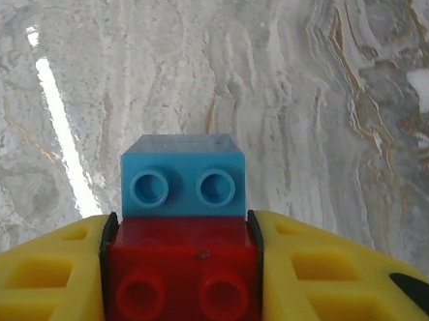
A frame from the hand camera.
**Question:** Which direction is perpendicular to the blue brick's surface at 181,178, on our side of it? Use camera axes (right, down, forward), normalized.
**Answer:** (0.00, 0.05, -1.00)

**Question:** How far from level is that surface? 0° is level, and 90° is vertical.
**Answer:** 6°

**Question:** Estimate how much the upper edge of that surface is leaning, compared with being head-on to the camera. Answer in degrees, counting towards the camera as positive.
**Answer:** 5

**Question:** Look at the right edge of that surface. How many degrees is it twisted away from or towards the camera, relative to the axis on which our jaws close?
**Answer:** towards by 5°

